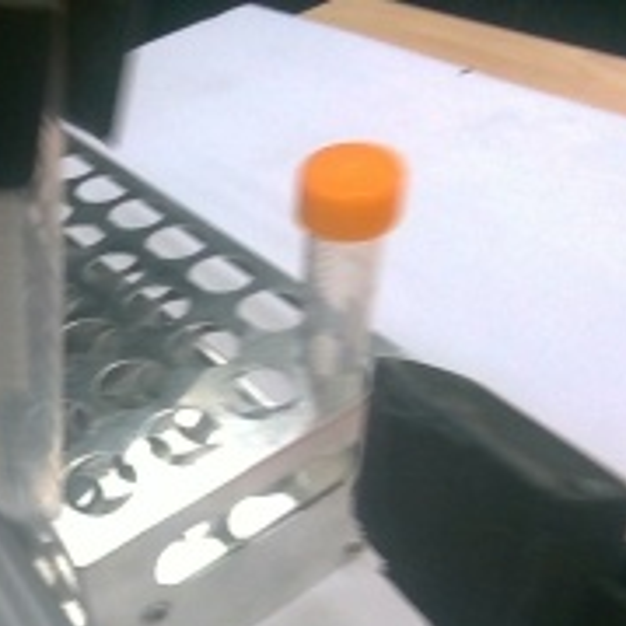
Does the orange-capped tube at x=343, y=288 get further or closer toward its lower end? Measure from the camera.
further

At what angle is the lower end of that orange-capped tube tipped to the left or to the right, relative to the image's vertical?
left by 4°

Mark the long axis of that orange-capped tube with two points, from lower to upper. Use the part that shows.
x=333, y=422 and x=353, y=145

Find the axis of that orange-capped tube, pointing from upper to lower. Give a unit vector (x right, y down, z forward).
x=-0.01, y=0.74, z=0.67

